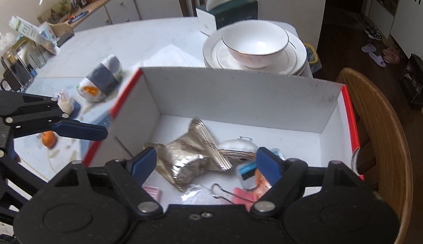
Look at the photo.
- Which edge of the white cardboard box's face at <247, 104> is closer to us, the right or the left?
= Right.
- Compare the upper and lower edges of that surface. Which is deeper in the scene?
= Lower.
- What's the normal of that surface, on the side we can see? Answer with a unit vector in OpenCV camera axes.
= [-0.25, 0.78, -0.57]
